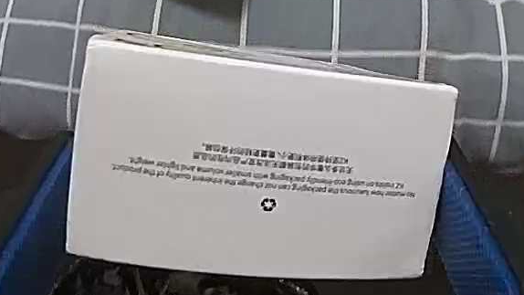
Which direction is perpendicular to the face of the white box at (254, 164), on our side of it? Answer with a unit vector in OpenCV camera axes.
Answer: [0.12, 0.17, -0.98]
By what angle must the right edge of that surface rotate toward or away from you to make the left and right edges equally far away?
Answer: turn it toward me by 6°
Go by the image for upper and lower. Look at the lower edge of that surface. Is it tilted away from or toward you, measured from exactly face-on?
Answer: away
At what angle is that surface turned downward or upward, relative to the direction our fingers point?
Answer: up by 20°
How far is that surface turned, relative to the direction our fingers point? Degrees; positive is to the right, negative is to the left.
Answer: 6
